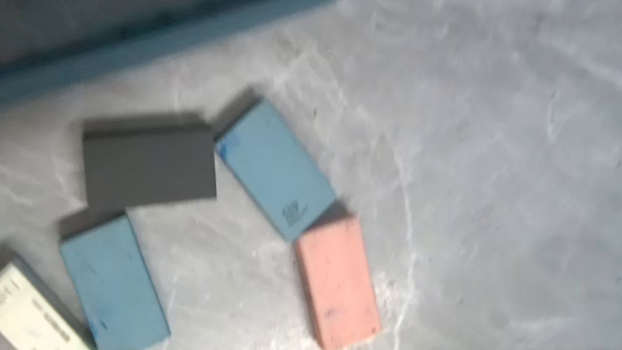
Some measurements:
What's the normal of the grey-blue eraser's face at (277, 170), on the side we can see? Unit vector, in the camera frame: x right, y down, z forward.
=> x=0.35, y=0.12, z=-0.93
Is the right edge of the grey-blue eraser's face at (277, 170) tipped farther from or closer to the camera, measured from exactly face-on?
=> Farther.
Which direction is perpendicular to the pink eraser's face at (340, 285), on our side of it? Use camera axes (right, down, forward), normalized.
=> x=0.34, y=0.12, z=-0.93
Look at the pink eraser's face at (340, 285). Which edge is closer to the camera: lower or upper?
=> Upper.
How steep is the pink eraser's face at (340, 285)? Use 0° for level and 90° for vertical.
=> 1 degree.
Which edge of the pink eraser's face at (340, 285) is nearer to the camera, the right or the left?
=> Left.
